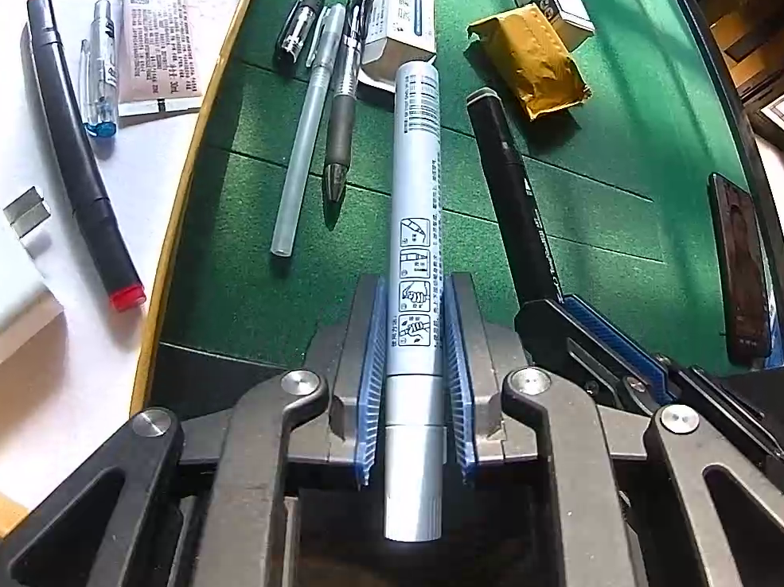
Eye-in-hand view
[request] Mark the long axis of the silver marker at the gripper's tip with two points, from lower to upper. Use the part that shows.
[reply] (x=415, y=542) and (x=416, y=60)
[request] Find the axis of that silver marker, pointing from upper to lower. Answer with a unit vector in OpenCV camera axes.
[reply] (-0.02, 0.94, -0.35)
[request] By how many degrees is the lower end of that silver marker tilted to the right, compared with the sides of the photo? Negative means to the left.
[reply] 0
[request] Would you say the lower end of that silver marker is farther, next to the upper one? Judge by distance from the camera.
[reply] nope
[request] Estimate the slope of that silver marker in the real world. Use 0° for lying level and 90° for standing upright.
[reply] 4 degrees
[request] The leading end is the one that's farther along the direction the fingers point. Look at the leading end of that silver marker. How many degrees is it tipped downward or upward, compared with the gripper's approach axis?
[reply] 39 degrees up
